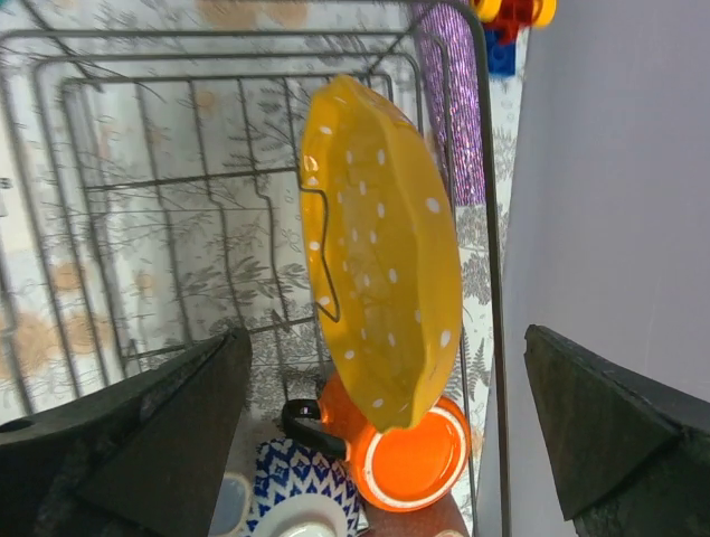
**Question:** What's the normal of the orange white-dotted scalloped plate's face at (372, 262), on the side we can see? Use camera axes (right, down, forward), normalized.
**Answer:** [-0.92, 0.18, -0.33]

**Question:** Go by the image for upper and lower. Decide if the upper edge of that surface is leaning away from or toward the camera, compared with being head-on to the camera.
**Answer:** Toward

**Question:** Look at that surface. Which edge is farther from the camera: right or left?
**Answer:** Left

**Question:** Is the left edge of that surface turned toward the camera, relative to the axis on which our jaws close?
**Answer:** Nope

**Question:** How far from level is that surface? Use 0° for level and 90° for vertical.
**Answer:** 87°

